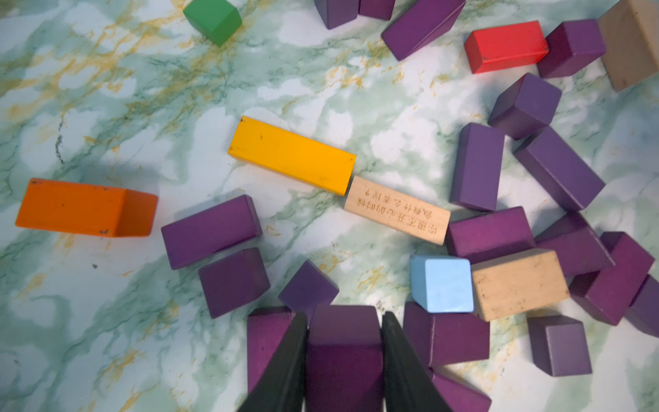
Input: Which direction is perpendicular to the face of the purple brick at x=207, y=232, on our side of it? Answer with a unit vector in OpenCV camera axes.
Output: x=0.02, y=-0.11, z=-0.99
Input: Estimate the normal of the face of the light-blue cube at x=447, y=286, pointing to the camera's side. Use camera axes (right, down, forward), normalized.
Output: x=0.01, y=-0.12, z=-0.99
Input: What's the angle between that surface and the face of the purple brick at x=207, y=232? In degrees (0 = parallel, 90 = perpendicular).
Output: 1 deg.
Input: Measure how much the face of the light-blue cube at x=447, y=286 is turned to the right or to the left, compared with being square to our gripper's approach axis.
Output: Right by 4 deg.
